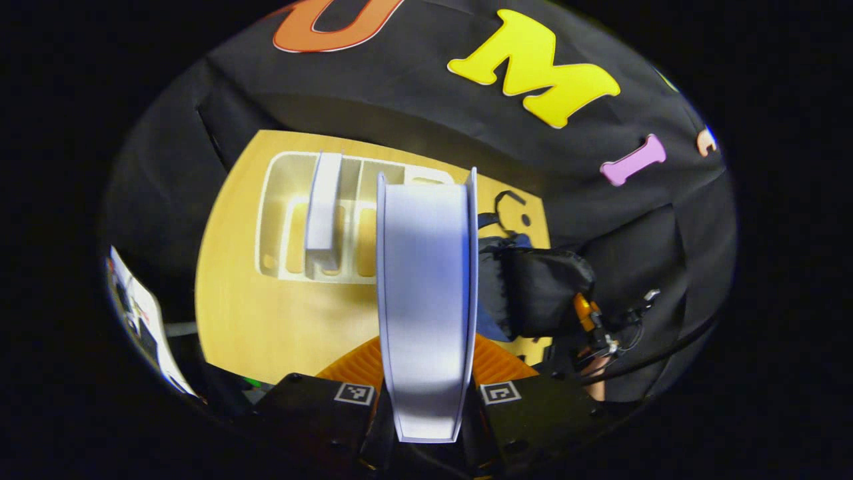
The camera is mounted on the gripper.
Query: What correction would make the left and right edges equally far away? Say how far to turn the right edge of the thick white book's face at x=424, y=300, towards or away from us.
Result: turn it towards us by 3 degrees
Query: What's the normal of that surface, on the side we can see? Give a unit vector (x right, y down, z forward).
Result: [0.06, -0.07, -1.00]
